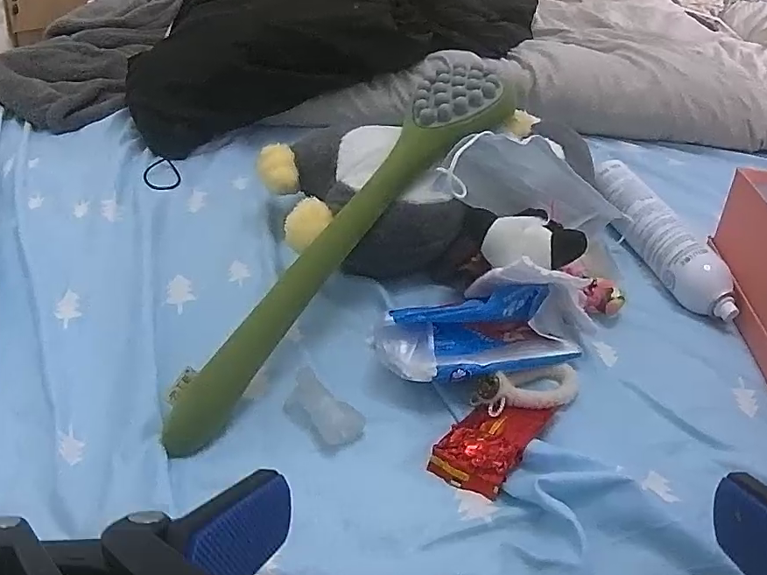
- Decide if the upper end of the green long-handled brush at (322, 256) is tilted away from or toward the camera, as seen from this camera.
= away from the camera
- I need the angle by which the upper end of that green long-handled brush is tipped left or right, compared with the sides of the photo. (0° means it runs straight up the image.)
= 40° right
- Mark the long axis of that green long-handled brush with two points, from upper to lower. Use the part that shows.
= (490, 69) and (170, 454)
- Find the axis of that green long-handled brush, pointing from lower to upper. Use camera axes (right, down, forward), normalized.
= [0.55, -0.72, 0.43]
